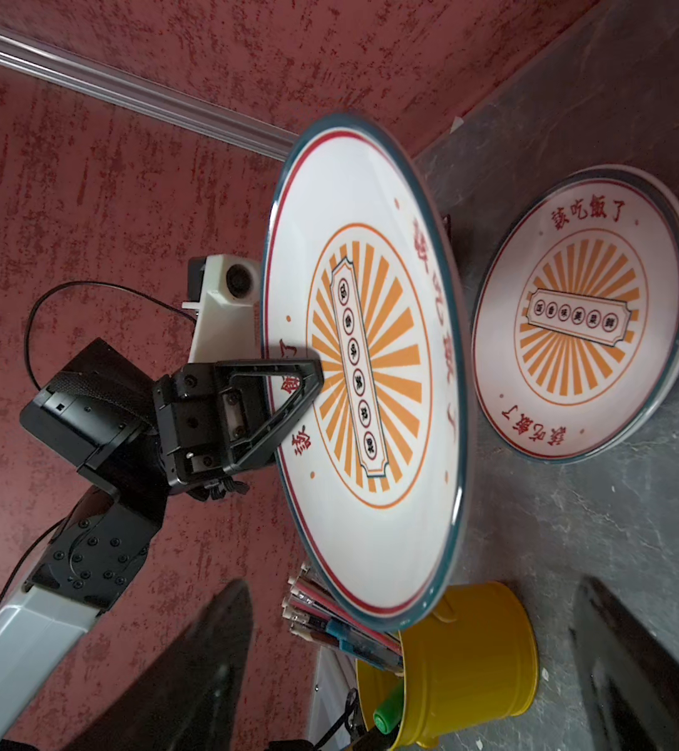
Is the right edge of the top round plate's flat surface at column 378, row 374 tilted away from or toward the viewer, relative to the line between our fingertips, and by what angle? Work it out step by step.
Normal (right, down, forward): (-0.90, 0.11, -0.42)
Line between the fingertips: (0.99, 0.00, -0.15)
Result: 56° toward

